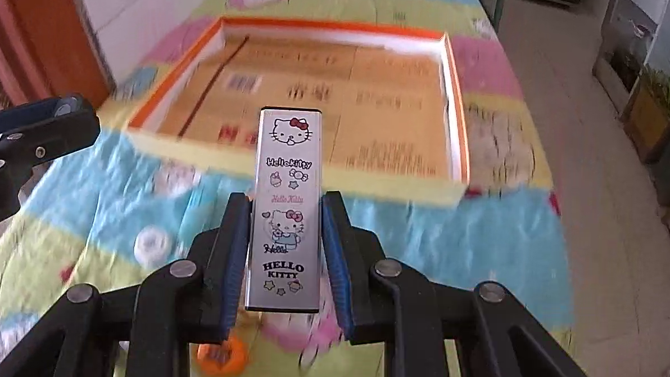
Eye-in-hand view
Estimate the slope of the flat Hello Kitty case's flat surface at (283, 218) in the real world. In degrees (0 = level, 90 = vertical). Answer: 18 degrees
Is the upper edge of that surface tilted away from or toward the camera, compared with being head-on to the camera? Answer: away from the camera
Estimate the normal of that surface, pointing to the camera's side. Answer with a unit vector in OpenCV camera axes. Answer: x=0.14, y=-0.33, z=-0.93
